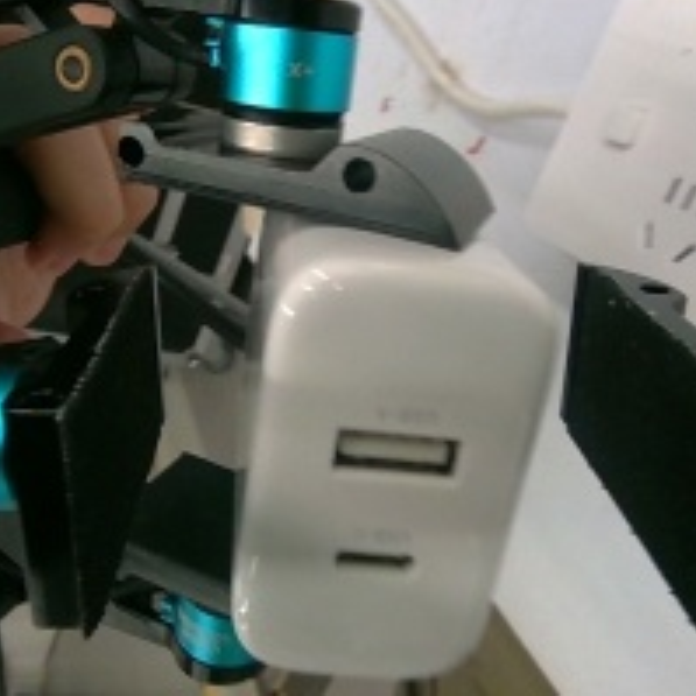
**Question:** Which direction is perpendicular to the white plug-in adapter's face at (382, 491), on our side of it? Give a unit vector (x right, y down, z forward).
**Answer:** x=0.02, y=0.40, z=-0.91

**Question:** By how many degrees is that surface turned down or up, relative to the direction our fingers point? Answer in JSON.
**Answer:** {"direction": "down", "degrees": 1}

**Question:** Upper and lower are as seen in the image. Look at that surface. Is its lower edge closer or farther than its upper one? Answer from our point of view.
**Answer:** farther

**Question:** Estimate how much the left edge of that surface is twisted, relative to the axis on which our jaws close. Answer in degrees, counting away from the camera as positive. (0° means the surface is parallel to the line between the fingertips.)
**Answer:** 3

